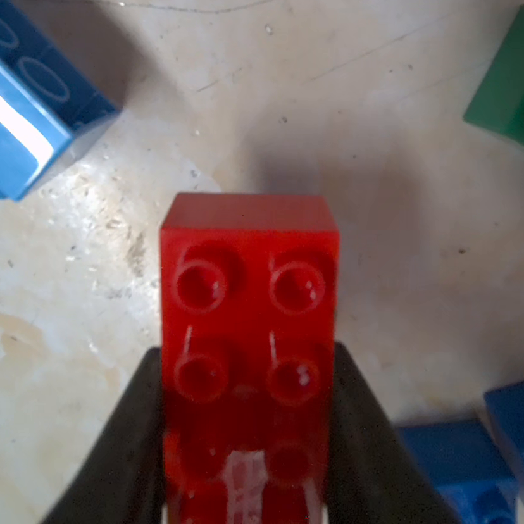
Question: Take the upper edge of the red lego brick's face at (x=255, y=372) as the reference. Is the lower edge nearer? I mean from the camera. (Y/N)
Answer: N

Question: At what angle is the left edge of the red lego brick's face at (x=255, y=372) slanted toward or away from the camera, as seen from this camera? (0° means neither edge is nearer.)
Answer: 2 deg toward

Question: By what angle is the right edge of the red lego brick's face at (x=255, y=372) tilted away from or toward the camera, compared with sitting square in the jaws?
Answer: 0 deg

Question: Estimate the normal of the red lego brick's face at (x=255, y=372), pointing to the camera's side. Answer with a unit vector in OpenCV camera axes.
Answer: (0.04, 0.34, -0.94)

